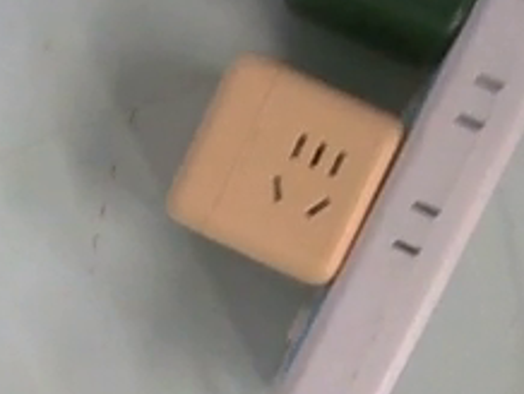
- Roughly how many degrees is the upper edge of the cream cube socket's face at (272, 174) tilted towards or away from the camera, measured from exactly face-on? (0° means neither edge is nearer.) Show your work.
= Normal (right, down, forward): [0.03, -0.06, -1.00]
Result: 5° away from the camera
